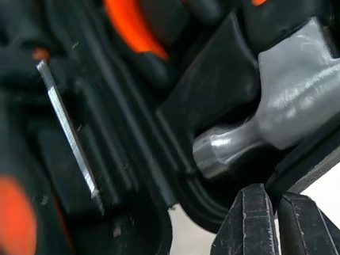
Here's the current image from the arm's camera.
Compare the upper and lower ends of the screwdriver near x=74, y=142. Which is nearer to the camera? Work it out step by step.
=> Ends: upper x=39, y=60; lower x=104, y=213
Axis, lower to upper (right, down, forward): [-0.39, -0.75, 0.54]
Result: The lower end.
